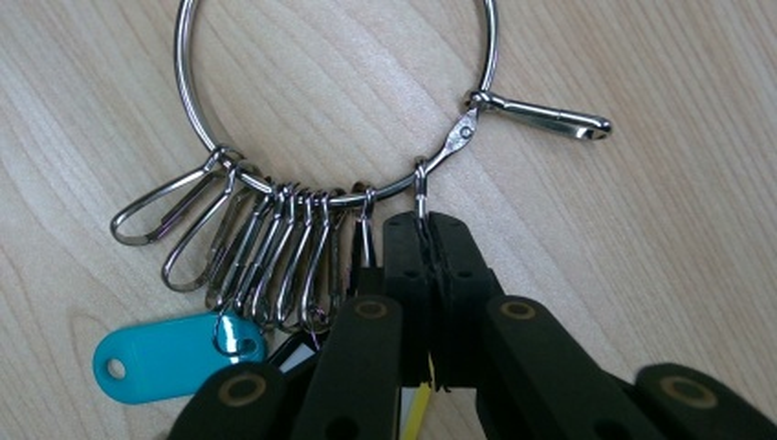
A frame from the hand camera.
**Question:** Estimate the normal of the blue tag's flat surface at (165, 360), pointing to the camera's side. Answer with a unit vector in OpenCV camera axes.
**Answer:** [0.03, 0.04, -1.00]

